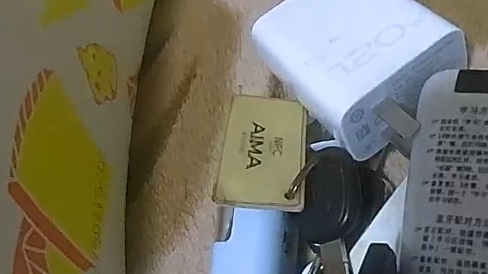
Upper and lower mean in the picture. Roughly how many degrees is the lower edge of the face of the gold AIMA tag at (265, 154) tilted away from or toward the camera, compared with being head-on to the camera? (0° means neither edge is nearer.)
37 degrees toward the camera

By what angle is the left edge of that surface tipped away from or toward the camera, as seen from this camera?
3 degrees away from the camera

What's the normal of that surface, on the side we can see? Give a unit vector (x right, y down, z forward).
(-0.07, -0.63, -0.77)

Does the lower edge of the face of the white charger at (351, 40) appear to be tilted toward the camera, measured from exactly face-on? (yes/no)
yes

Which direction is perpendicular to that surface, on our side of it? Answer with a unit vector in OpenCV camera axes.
(-0.46, -0.53, -0.71)

